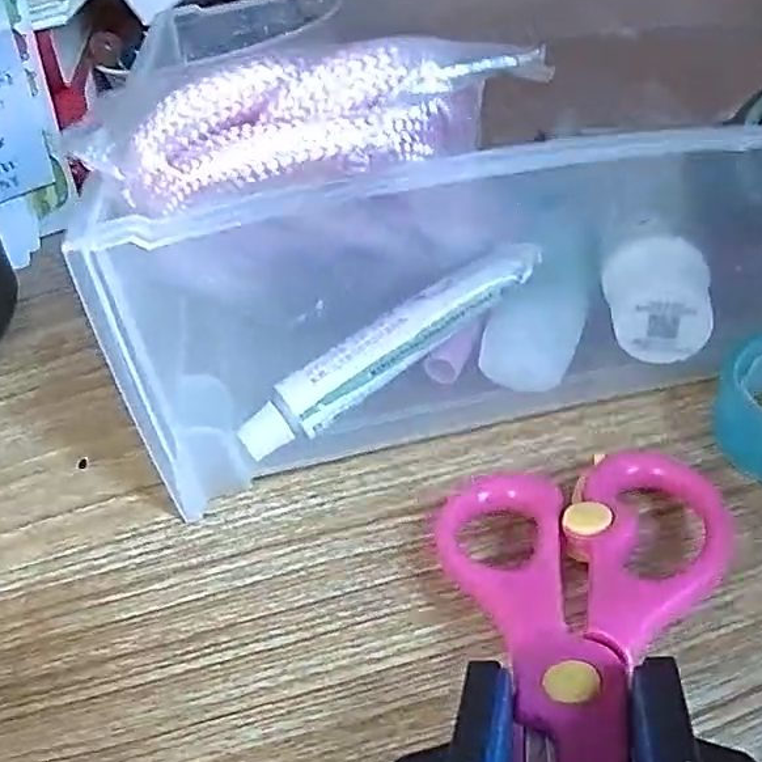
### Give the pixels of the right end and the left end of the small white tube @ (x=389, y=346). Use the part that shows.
(x=539, y=248) and (x=243, y=450)

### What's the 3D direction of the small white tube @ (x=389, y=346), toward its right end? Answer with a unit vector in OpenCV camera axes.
(0.79, -0.53, -0.32)

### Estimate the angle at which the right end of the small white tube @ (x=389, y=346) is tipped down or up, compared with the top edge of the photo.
Up by 34°

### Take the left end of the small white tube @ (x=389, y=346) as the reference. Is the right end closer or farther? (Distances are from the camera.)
Closer

